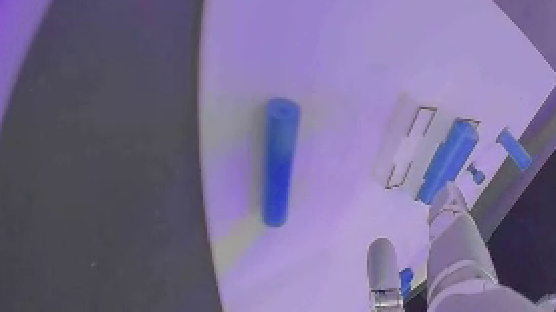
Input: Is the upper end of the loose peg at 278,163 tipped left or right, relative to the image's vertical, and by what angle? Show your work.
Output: Ends: upper 286,99; lower 273,226
Result: 6 degrees right.
